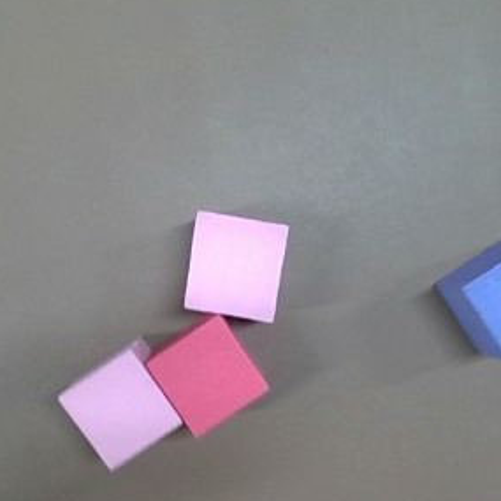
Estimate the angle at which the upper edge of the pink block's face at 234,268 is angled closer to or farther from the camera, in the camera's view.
Closer by 2°.
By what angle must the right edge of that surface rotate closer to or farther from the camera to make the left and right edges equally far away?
0°.
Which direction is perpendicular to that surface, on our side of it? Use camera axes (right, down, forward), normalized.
(0.02, 0.01, -1.00)
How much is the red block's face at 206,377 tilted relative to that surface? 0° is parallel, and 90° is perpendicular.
2°.
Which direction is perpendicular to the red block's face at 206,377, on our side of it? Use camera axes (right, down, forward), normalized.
(0.05, 0.00, -1.00)
